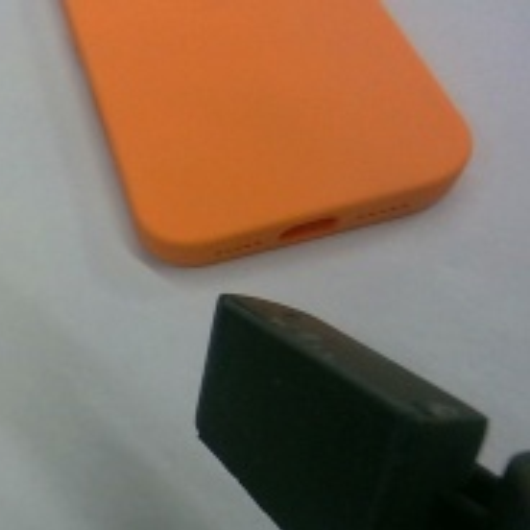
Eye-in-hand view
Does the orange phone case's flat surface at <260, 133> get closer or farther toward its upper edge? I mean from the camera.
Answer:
Farther
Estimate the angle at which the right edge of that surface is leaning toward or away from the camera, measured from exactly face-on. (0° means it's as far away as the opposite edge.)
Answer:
Away by 6°
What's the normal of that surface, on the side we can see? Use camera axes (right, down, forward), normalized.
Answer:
(0.11, -0.52, -0.84)
